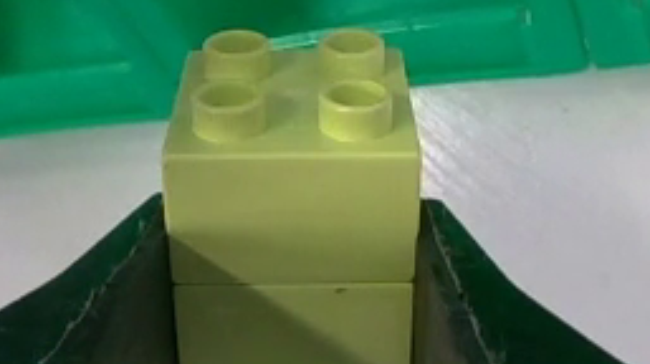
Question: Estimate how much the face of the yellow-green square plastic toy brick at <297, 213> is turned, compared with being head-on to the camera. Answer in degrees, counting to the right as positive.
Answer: -2

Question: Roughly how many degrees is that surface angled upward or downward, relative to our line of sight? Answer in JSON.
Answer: {"direction": "down", "degrees": 34}

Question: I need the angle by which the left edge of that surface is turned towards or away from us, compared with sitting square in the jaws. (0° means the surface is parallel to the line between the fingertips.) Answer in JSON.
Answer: {"direction": "towards", "degrees": 1}

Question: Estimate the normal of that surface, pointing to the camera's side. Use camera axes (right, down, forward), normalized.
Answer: (0.00, 0.53, -0.85)

